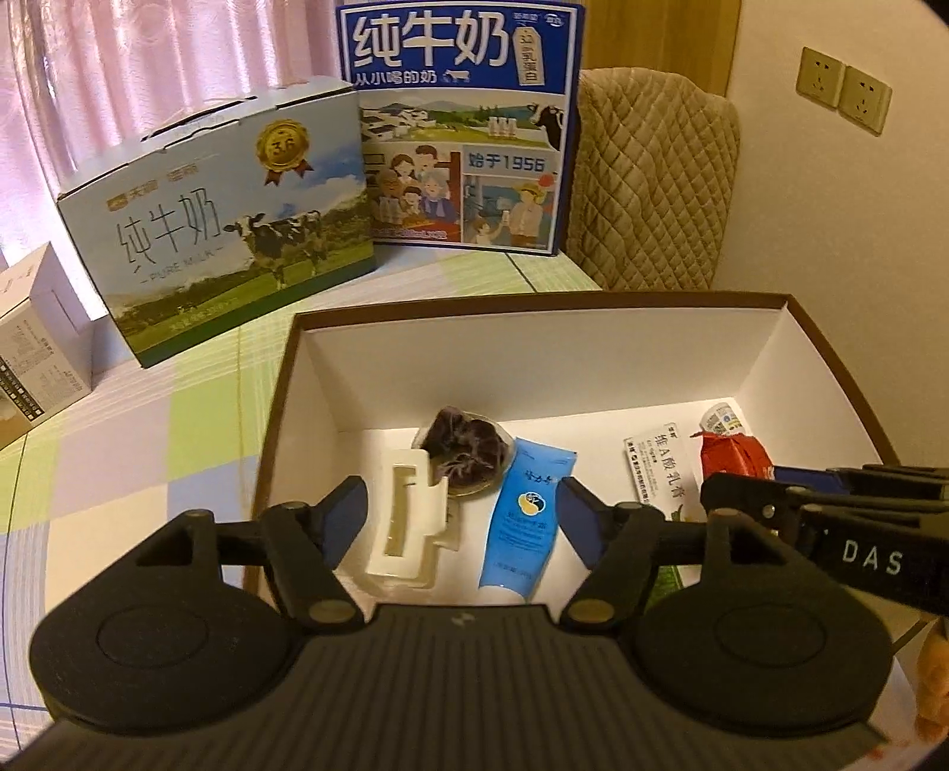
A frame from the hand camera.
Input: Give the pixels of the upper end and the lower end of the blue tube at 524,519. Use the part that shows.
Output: 540,443 and 506,594
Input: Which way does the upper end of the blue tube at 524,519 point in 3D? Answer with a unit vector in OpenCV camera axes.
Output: [0.25, -0.65, 0.72]
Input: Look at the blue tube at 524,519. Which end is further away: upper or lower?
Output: upper
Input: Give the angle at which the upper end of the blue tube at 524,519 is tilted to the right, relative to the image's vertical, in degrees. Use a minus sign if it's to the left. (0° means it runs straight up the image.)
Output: 13
